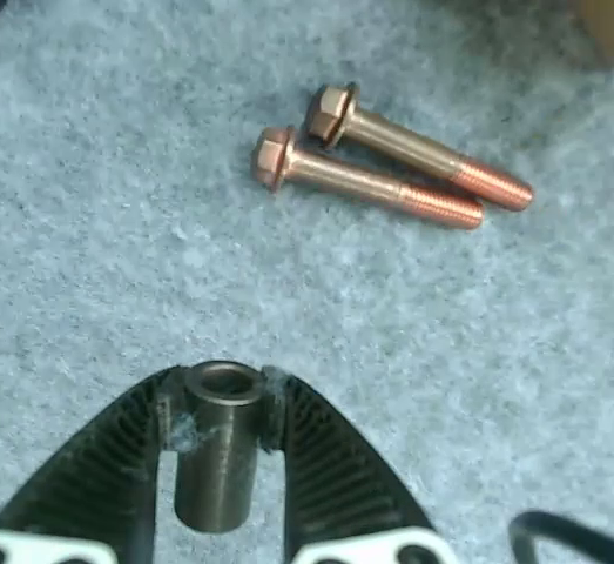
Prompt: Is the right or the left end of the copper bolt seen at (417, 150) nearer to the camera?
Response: Left.

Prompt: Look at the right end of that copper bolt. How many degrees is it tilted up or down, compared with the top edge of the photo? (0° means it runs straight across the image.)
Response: Down by 25°.

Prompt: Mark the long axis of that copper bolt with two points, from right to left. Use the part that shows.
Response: (530, 202) and (312, 102)

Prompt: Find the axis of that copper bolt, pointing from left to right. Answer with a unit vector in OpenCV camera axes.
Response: x=0.89, y=0.33, z=0.32

